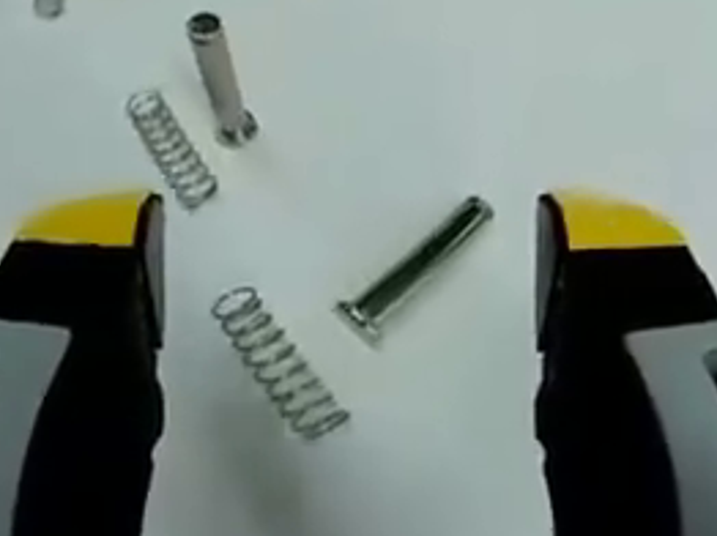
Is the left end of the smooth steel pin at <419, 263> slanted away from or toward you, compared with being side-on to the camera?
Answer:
toward
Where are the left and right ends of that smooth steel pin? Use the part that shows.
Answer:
<350, 323> and <484, 199>
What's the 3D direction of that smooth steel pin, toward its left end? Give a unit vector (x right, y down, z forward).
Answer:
(-0.73, 0.66, -0.19)
